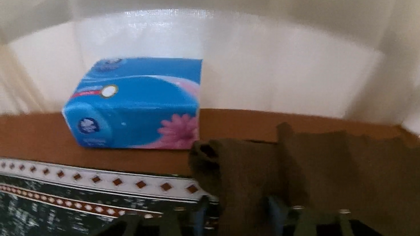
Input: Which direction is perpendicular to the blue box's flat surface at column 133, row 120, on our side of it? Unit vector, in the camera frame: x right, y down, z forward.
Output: (0.05, 0.60, -0.80)
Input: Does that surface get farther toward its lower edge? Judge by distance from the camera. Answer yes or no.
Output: yes
